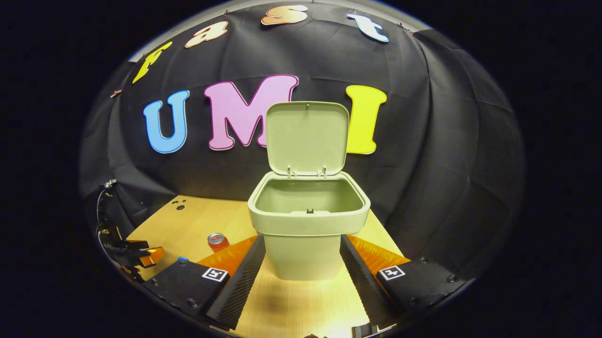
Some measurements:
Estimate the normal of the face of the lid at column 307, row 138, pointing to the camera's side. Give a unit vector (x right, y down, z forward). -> (0.01, 0.39, -0.92)
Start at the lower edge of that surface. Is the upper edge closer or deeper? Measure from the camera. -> closer
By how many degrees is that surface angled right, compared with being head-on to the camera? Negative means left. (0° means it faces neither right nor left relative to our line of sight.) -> 3
